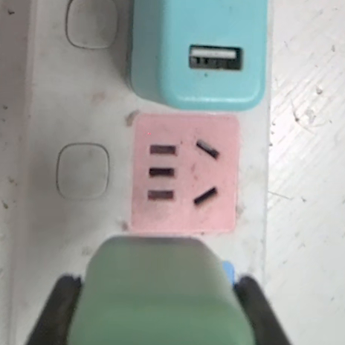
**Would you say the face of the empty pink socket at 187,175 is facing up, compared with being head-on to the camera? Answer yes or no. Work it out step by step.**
Normal (right, down, forward): x=0.25, y=0.17, z=-0.95
Result: no

